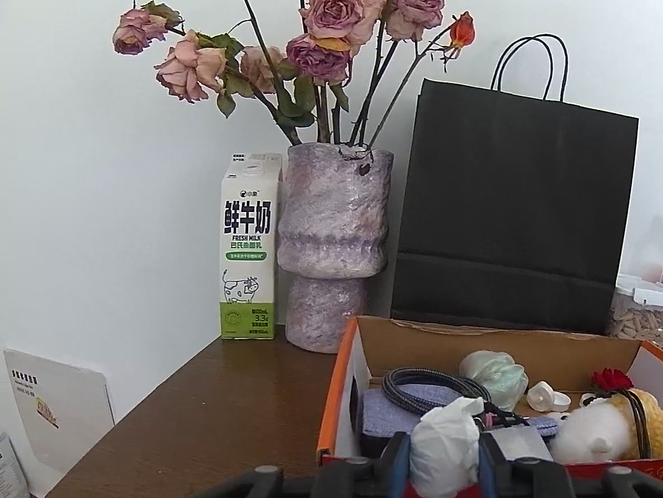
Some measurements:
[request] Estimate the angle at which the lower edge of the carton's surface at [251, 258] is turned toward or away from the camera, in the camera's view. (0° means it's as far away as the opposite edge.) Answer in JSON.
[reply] {"direction": "away", "degrees": 9}
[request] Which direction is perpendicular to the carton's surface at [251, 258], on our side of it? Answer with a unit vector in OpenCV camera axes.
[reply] [0.02, 0.13, -0.99]
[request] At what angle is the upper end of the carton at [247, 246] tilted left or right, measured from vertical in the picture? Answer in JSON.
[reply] {"direction": "right", "degrees": 2}
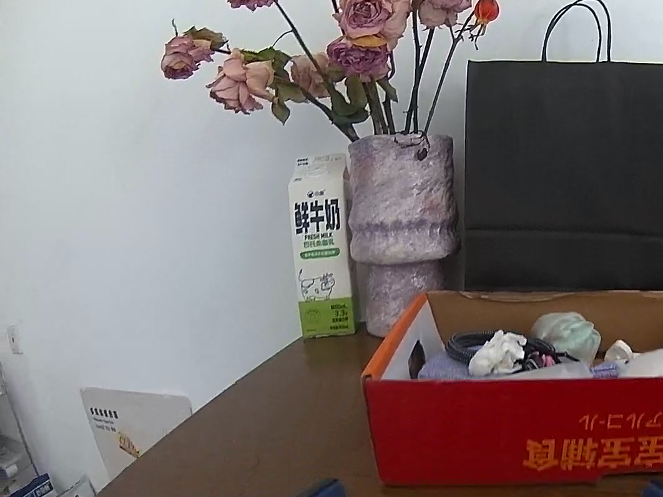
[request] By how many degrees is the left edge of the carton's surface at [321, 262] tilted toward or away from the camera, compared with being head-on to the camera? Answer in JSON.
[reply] {"direction": "away", "degrees": 12}
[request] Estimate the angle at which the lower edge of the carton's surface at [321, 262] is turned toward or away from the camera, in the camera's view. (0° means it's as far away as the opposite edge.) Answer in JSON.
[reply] {"direction": "away", "degrees": 7}
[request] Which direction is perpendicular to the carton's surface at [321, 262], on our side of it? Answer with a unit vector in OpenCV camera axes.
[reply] [-0.19, 0.08, -0.98]
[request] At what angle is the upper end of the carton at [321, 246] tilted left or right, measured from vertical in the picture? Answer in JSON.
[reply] {"direction": "left", "degrees": 5}
